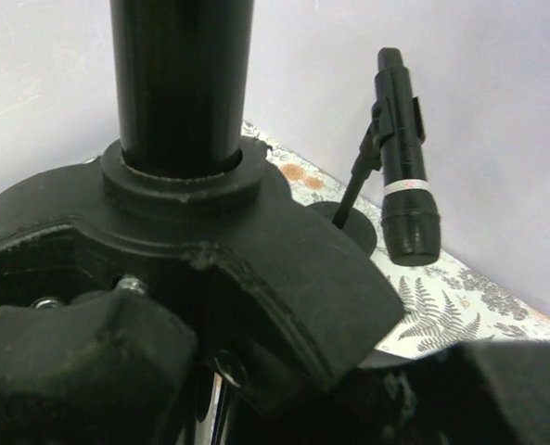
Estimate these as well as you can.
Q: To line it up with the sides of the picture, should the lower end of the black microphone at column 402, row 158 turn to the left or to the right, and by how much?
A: Turn it 8 degrees left
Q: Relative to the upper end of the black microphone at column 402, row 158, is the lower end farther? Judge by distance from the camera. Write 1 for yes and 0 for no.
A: 0
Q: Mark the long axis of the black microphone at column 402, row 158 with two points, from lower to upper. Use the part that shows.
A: column 416, row 265 and column 387, row 47
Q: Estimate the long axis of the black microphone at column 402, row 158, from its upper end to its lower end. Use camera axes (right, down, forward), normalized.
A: [-0.01, 0.91, -0.41]
